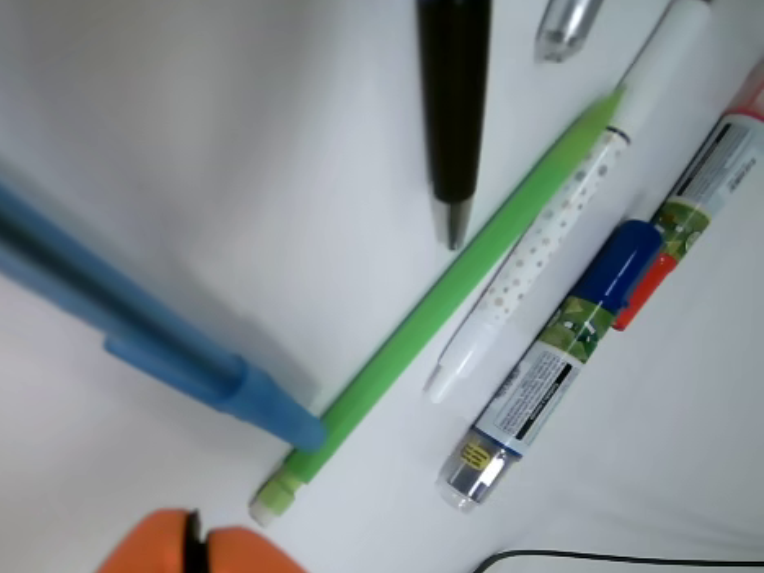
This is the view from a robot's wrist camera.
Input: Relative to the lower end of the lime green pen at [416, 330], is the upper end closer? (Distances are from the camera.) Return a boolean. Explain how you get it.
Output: Ends: upper [620, 89]; lower [256, 520]
Axis, lower to upper (right, down, forward): x=0.61, y=-0.73, z=0.31
Result: false
